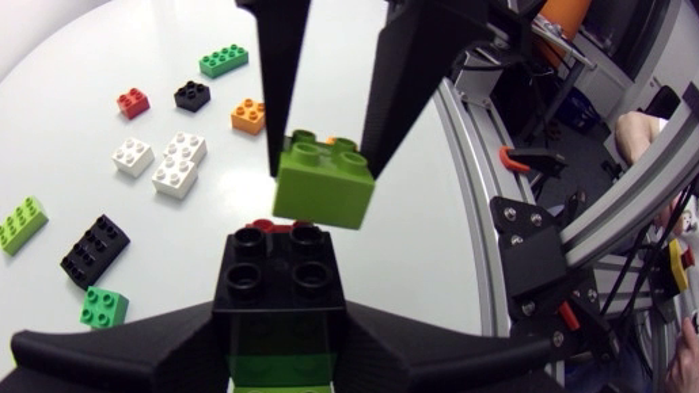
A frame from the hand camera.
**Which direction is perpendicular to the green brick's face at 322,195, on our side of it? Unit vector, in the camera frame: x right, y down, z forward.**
[0.14, 0.52, -0.84]

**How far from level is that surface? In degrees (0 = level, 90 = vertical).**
66°

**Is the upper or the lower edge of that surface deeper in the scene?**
The lower edge

